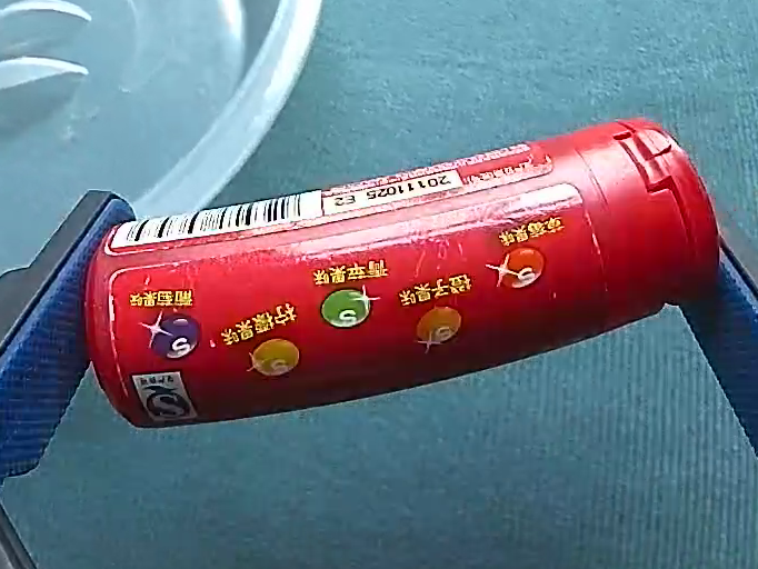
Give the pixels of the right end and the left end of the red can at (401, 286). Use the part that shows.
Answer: (706, 192) and (87, 339)
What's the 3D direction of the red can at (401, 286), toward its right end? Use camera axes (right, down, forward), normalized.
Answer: x=0.97, y=-0.23, z=0.02
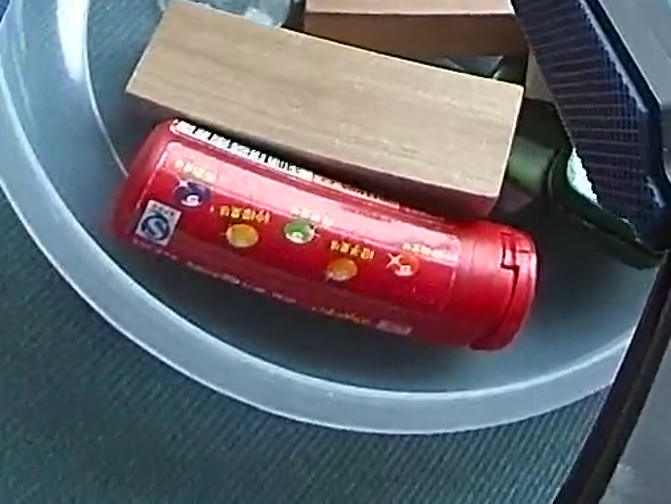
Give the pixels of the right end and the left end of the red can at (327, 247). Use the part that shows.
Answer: (532, 302) and (128, 169)
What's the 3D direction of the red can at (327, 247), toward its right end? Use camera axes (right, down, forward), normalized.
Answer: x=0.93, y=0.35, z=0.15
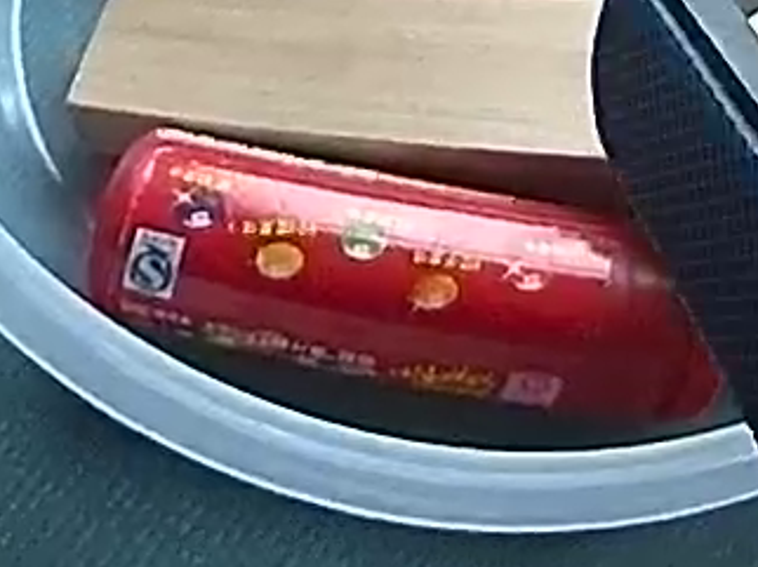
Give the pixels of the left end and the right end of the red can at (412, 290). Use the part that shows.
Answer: (98, 204) and (729, 353)
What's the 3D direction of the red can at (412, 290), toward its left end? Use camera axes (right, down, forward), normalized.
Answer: x=-0.96, y=-0.27, z=-0.03
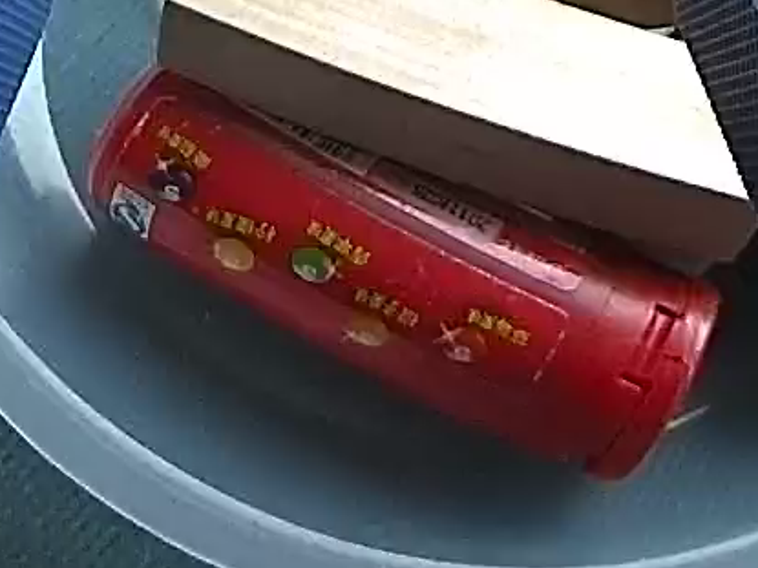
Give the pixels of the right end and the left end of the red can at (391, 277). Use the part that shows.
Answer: (691, 397) and (105, 126)
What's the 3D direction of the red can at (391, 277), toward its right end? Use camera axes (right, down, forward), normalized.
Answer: x=0.89, y=0.45, z=-0.06
